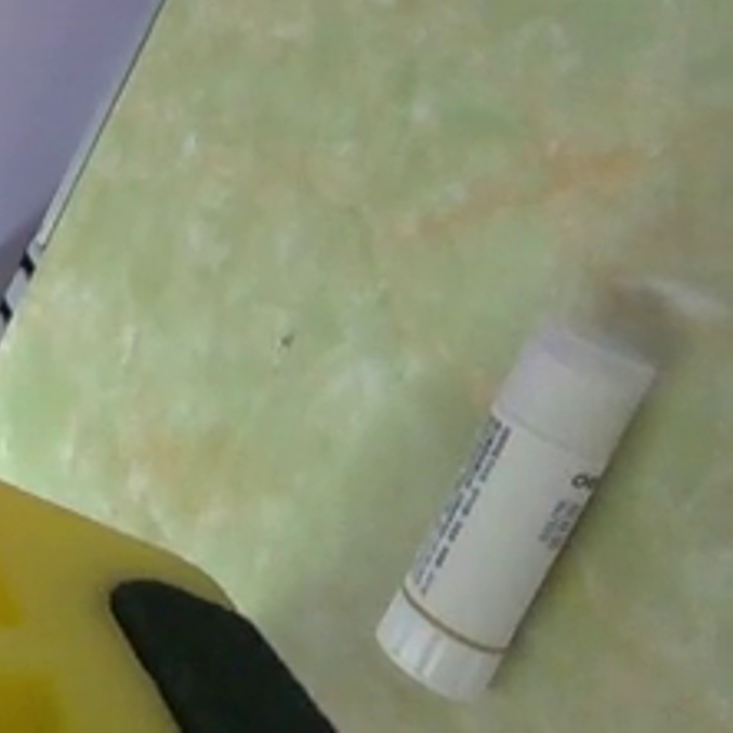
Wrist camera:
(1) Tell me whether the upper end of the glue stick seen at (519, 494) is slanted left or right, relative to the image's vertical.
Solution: right
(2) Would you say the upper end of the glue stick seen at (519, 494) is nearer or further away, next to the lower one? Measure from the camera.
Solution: nearer
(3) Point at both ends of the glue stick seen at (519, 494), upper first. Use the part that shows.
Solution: (615, 308) and (421, 683)
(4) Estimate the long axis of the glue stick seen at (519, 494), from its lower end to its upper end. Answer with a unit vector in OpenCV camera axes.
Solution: (0.44, -0.87, -0.22)
